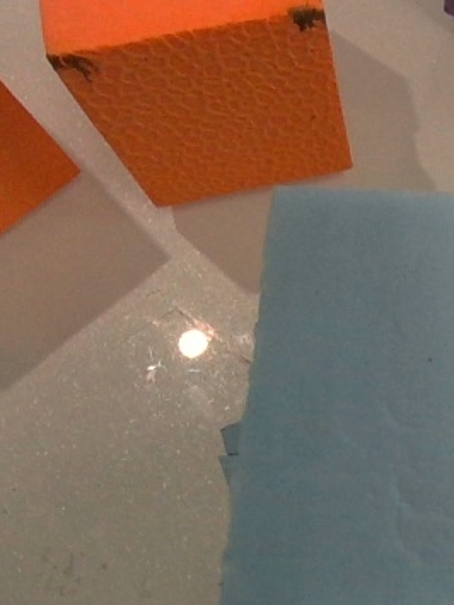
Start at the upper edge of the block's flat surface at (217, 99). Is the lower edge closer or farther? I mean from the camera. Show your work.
Normal (right, down, forward): x=0.13, y=0.90, z=-0.41
Result: farther
